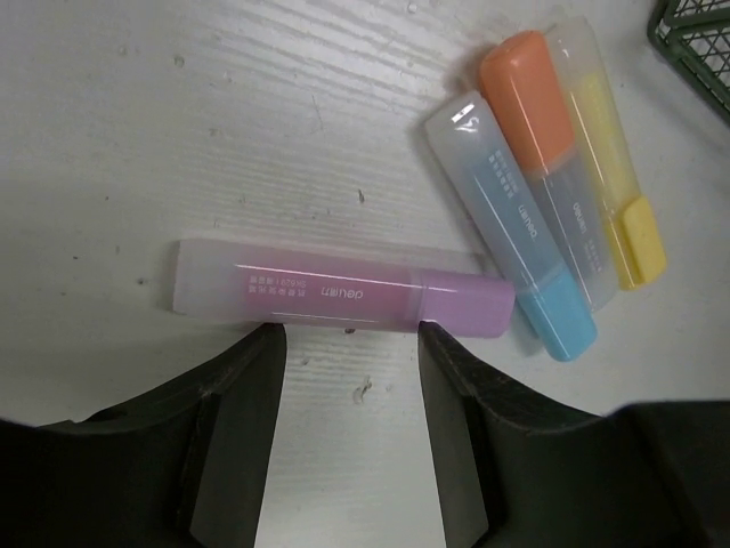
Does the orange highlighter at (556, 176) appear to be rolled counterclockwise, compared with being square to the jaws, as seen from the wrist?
Yes
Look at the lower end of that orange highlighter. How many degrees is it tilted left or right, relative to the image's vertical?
21 degrees right
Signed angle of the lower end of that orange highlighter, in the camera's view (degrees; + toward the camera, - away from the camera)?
-31
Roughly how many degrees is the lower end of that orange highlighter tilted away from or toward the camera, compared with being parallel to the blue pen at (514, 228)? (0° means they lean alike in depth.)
5 degrees away
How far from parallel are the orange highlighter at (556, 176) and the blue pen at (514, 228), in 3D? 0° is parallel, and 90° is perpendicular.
6 degrees
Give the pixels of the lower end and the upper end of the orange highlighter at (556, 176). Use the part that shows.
(607, 307) and (503, 42)
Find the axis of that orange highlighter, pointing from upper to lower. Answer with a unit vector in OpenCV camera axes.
[0.53, 0.72, 0.46]
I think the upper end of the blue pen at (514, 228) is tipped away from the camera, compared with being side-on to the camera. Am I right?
No
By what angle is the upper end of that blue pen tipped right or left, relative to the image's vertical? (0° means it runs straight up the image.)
28 degrees left
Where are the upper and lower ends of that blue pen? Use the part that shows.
(447, 105) and (582, 355)
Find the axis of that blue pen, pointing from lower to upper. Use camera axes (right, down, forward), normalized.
[-0.55, -0.75, -0.37]
